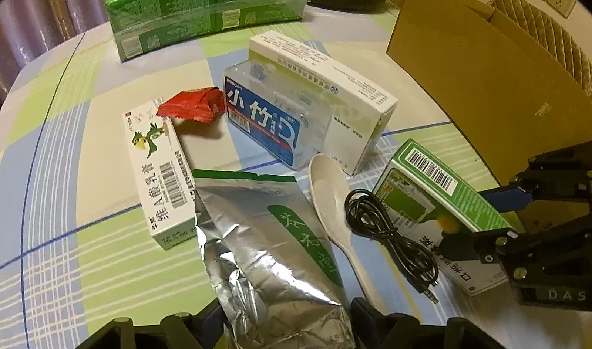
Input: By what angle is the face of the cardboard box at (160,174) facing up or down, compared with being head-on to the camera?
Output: Up by 35°.
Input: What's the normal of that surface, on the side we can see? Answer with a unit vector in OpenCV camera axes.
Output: [0.13, -0.55, -0.83]
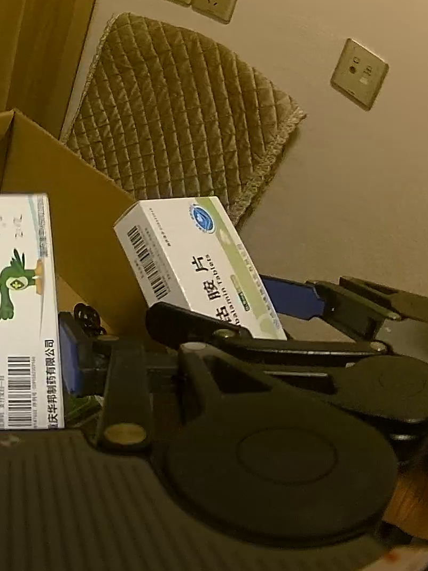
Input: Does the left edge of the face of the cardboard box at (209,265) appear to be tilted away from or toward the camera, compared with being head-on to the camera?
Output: Toward.
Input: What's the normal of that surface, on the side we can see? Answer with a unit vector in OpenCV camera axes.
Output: [0.66, -0.43, -0.62]
